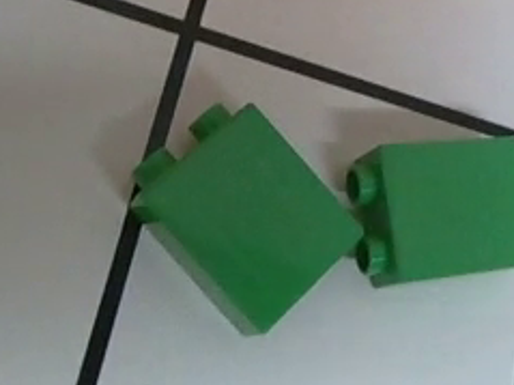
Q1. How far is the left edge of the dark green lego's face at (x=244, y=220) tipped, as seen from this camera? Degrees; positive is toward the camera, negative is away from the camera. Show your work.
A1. Normal (right, down, forward): [0.24, -0.18, -0.95]
Result: 13

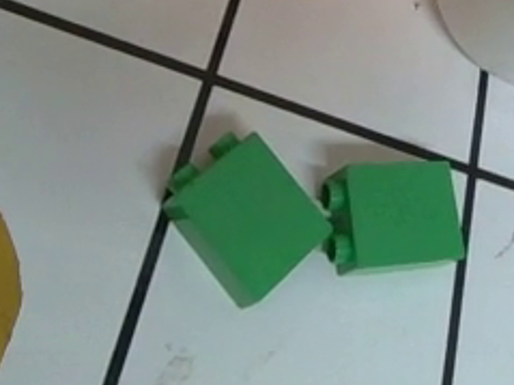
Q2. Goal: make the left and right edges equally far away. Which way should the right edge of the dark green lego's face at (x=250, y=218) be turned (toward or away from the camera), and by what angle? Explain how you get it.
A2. Normal (right, down, forward): [0.28, -0.22, -0.93]
Result: turn it 16° toward the camera

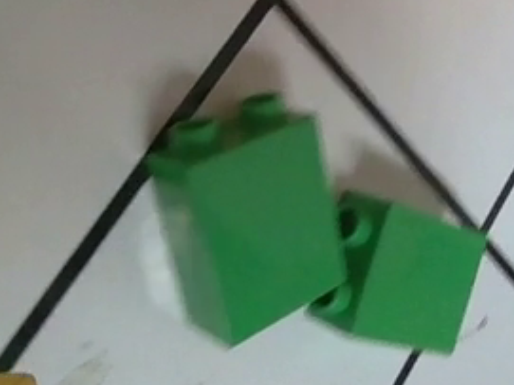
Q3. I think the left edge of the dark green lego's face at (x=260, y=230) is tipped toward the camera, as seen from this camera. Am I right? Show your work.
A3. Normal (right, down, forward): [0.57, 0.18, -0.80]
Result: yes

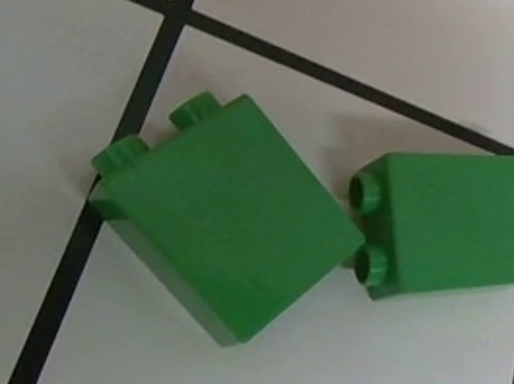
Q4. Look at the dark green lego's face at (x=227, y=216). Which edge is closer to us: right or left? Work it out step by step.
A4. Normal (right, down, forward): [0.25, -0.21, -0.95]
Result: the left edge

